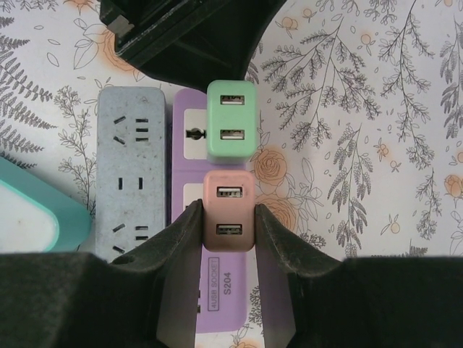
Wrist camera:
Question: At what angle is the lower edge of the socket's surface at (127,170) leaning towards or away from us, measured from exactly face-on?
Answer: towards us by 5°

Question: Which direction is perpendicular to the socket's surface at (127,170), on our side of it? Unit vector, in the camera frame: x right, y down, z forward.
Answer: (0.11, -0.08, -0.99)

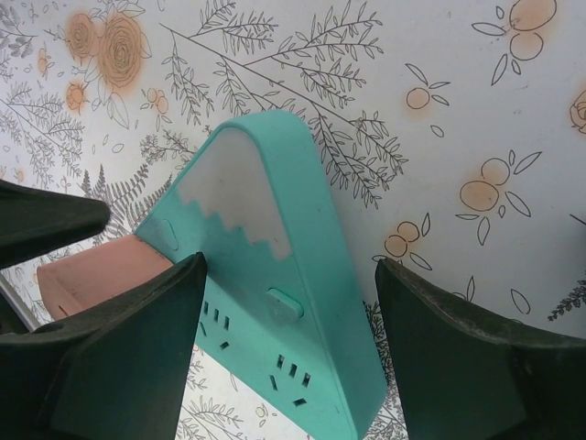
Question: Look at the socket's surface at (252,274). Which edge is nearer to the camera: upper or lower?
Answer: the upper edge

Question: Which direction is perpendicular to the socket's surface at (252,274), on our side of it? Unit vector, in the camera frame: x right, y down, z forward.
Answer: (-0.54, 0.32, -0.78)

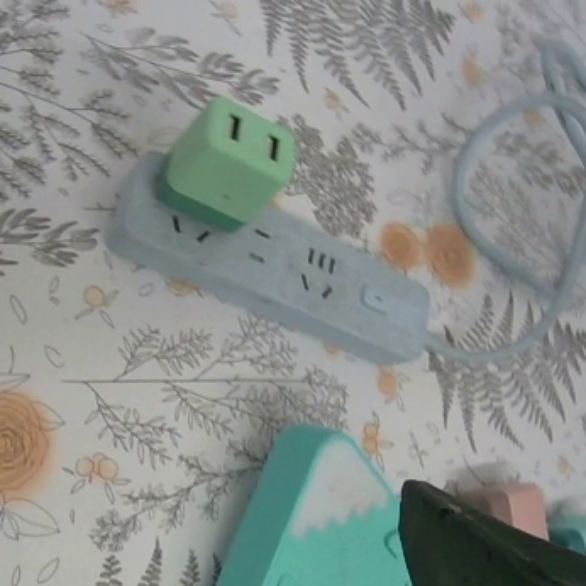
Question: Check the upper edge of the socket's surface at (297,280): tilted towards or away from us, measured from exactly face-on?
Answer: away from us

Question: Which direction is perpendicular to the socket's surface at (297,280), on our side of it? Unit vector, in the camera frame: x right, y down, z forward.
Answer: (0.57, -0.24, -0.78)

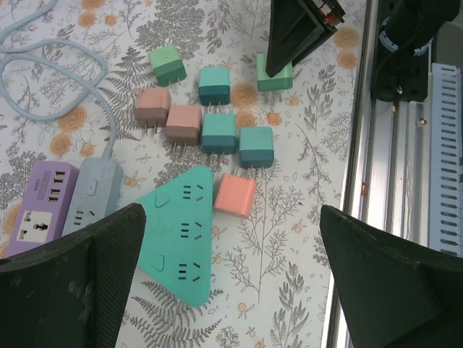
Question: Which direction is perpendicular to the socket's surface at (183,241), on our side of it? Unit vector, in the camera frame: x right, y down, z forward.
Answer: (0.14, -0.32, -0.94)

